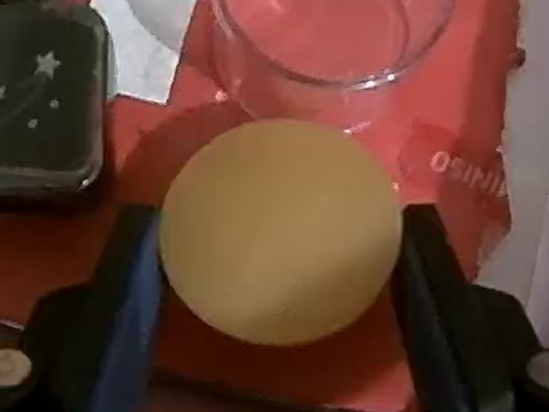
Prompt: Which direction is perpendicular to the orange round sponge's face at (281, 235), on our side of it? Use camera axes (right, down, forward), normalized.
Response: (-0.03, -0.24, -0.97)

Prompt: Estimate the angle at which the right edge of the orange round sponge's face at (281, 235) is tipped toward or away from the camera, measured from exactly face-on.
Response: 1° toward the camera.

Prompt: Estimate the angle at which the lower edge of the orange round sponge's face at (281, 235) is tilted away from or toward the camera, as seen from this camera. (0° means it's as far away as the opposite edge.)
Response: 12° toward the camera.

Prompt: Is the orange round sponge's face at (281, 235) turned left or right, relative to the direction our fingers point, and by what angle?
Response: 2° left.

